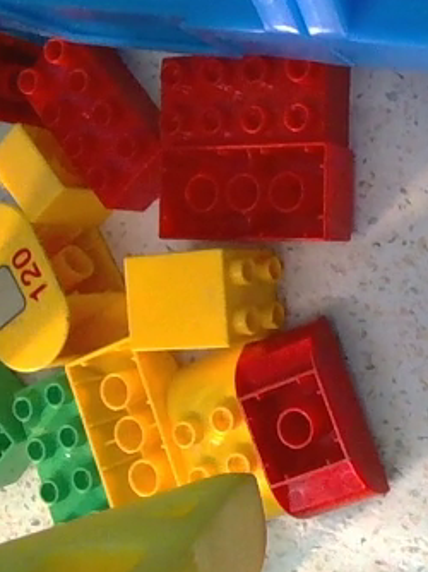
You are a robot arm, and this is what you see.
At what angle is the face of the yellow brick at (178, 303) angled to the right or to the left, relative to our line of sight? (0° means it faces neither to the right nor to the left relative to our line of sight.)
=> Left by 38 degrees.
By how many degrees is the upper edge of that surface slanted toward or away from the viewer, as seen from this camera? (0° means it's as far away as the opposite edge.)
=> Toward by 5 degrees.
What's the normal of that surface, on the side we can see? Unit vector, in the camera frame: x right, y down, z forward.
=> x=-0.57, y=0.05, z=-0.82
